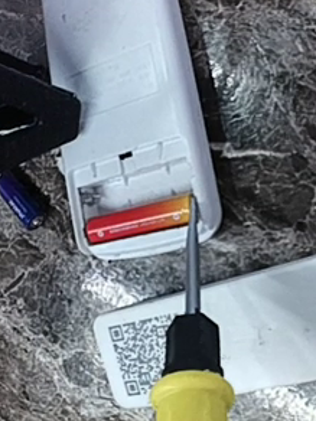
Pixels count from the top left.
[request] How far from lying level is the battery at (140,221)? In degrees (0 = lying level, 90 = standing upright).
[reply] 2 degrees.
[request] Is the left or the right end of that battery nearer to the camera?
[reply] The right end.
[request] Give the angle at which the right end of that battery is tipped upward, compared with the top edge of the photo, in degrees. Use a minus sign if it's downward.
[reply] 13
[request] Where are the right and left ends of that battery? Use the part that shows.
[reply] (194,209) and (86,233)
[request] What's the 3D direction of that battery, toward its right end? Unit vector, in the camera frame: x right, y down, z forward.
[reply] [0.88, -0.20, -0.44]
